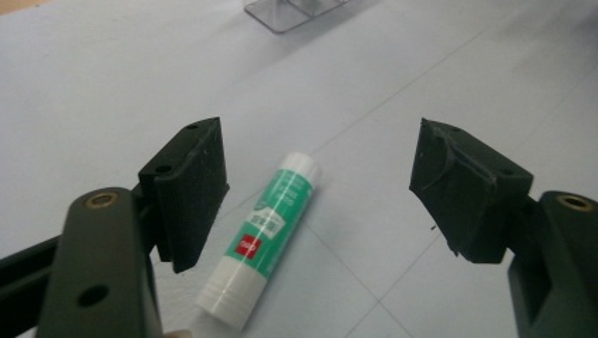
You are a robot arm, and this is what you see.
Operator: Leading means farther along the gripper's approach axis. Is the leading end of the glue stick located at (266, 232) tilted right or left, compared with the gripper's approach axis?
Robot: right
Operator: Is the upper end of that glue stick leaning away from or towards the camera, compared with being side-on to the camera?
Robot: away
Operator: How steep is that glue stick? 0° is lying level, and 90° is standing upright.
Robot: 1°
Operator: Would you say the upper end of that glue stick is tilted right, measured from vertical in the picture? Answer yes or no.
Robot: yes
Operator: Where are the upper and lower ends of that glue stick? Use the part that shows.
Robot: (308, 156) and (218, 318)
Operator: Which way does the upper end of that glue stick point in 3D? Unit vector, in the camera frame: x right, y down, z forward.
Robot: x=0.43, y=-0.77, z=0.48
